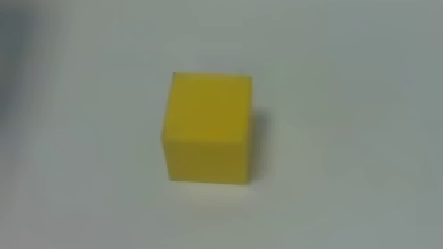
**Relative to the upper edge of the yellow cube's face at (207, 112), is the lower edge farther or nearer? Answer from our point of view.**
Nearer.

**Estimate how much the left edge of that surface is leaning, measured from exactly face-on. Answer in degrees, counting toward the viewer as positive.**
-3

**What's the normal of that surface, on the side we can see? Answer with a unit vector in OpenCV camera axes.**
x=-0.03, y=-0.53, z=-0.85

